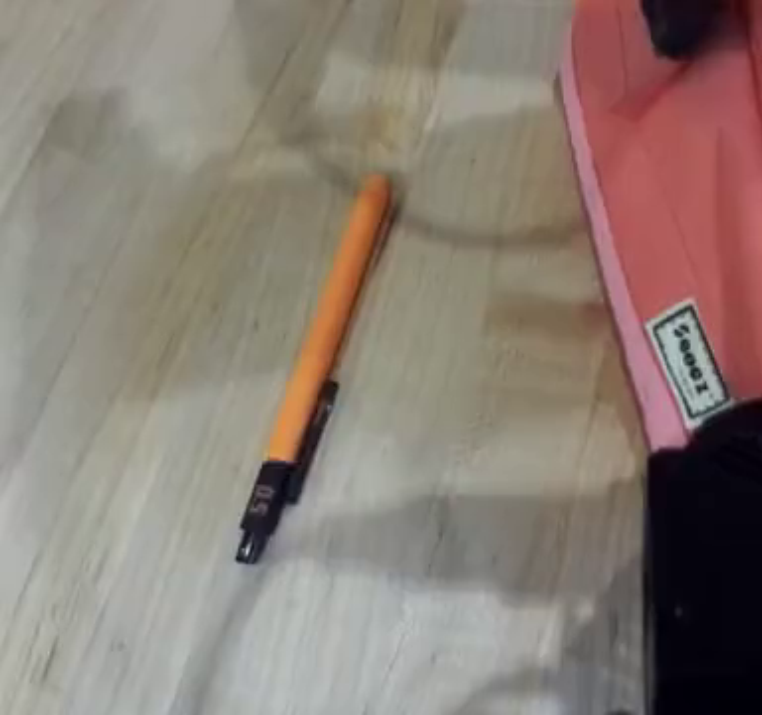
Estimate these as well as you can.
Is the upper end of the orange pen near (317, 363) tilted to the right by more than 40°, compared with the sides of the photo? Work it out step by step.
Ends: upper (379, 174); lower (251, 564)
Result: no
